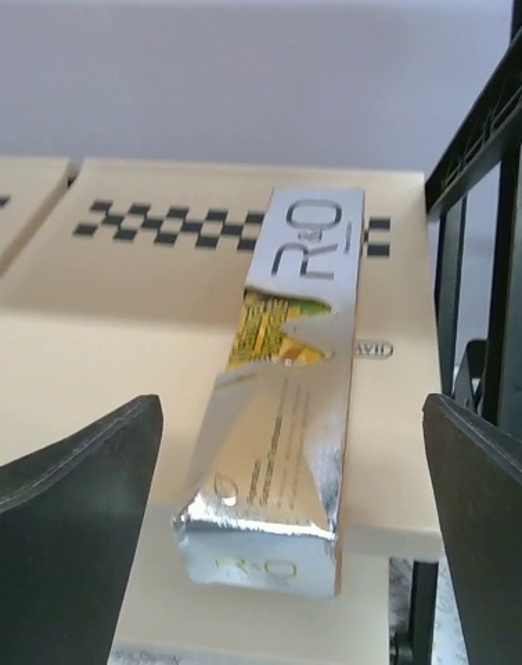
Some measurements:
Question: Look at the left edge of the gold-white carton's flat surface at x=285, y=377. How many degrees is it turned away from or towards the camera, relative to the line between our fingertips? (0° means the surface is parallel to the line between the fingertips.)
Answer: 4 degrees away

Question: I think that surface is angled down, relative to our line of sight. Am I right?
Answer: no

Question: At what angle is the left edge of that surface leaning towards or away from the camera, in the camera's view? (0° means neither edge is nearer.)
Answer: 6 degrees away

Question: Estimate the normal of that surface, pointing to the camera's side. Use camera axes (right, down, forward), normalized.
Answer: x=-0.11, y=-0.72, z=-0.69

